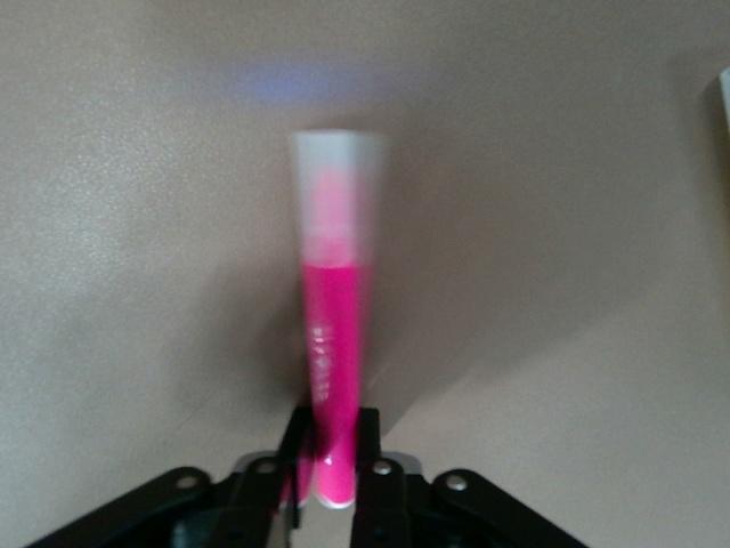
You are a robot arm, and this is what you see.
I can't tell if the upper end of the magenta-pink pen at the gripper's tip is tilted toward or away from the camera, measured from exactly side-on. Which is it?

Toward the camera.

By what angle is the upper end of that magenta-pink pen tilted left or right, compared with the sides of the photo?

Right by 1 degree.

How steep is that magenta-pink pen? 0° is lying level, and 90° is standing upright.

6 degrees.

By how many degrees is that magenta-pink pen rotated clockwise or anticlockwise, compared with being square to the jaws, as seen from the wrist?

Clockwise by 2 degrees.

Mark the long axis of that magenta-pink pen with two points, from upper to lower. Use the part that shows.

column 338, row 130 and column 334, row 507

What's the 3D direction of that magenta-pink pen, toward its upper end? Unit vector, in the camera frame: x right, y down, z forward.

[0.03, -0.96, -0.27]

